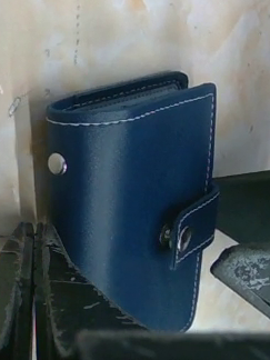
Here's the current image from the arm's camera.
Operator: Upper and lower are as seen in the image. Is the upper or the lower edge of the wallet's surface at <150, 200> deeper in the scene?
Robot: lower
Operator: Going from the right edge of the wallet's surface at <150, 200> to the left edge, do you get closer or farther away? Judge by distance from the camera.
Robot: closer
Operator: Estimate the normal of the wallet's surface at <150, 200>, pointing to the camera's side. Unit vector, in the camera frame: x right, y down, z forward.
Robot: x=0.77, y=0.24, z=-0.59
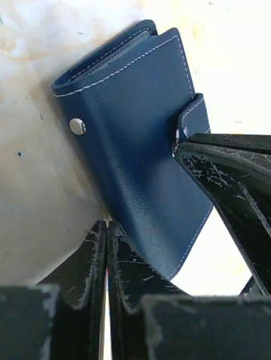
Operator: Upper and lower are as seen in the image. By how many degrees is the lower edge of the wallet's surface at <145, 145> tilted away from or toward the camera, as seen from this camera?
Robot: 1° away
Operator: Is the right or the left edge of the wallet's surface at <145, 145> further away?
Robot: right
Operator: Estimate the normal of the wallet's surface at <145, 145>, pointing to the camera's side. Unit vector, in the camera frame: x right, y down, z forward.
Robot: x=0.75, y=0.08, z=-0.65
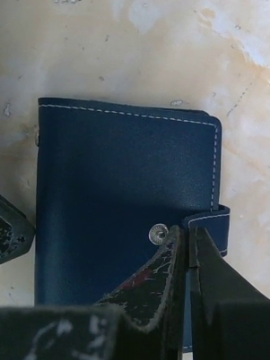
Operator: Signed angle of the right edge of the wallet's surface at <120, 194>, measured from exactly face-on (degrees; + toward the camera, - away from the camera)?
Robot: -3
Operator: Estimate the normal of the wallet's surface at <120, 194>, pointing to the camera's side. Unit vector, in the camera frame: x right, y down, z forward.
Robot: x=0.08, y=0.08, z=-0.99
